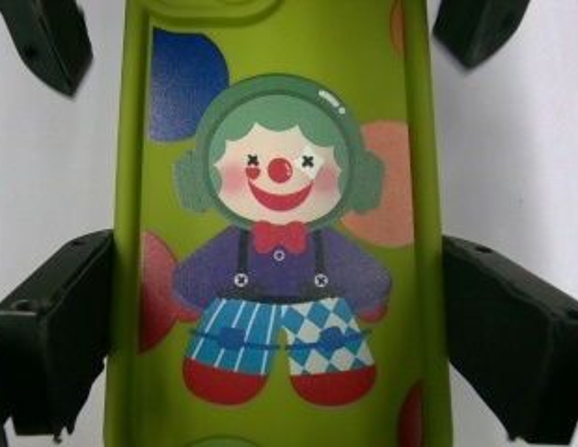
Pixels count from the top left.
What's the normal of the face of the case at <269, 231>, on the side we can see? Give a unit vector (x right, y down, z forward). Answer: x=0.11, y=-0.15, z=-0.98
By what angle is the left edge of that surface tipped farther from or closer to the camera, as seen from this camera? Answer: Closer to the camera by 4 deg
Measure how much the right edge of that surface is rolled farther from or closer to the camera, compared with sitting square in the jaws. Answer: Closer to the camera by 2 deg
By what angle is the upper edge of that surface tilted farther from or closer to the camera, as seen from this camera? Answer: Farther from the camera by 7 deg
